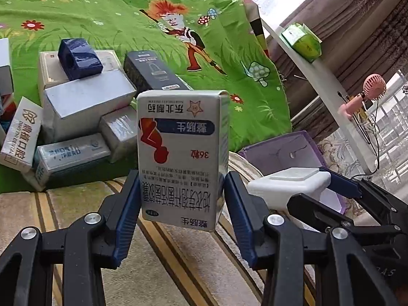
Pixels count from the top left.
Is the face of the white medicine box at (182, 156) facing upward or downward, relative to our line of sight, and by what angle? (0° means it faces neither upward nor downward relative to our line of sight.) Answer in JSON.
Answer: {"direction": "down", "degrees": 17}
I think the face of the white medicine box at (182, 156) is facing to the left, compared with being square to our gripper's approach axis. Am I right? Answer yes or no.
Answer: Yes
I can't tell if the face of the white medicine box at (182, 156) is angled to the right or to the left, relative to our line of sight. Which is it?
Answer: Left
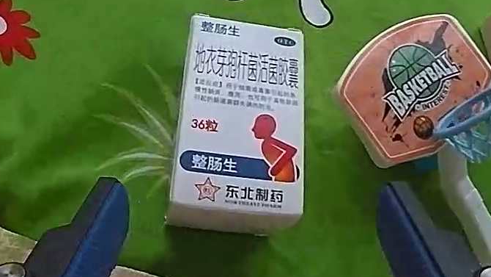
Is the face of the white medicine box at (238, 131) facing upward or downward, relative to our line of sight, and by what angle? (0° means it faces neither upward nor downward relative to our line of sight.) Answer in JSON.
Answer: {"direction": "up", "degrees": 20}
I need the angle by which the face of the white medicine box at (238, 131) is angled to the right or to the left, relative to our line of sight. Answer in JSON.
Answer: {"direction": "right", "degrees": 12}
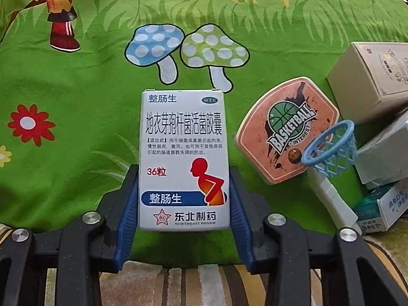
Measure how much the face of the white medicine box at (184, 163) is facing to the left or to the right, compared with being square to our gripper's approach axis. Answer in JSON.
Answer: {"direction": "left", "degrees": 1}
